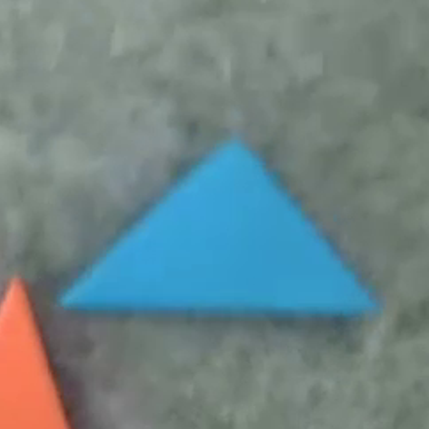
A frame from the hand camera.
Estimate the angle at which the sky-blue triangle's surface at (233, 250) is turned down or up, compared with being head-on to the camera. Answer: 4° down.
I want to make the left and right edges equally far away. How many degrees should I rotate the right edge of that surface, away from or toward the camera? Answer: Turn it 17° toward the camera.
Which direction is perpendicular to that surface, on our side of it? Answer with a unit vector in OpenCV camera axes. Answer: [0.27, 0.02, -0.96]
